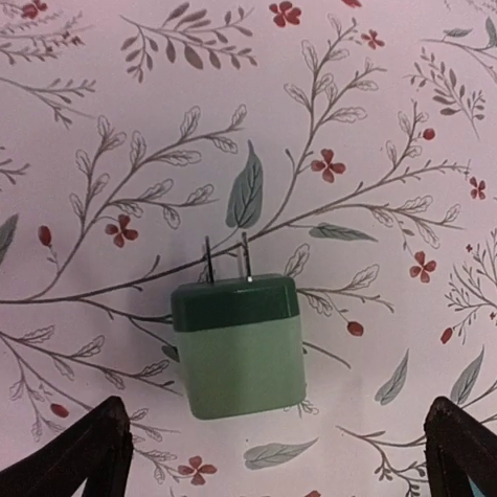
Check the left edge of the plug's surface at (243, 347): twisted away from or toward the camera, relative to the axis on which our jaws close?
Toward.
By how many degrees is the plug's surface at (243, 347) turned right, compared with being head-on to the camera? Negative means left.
6
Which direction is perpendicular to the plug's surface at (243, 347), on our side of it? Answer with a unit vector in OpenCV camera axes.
[0.12, -0.03, -0.99]
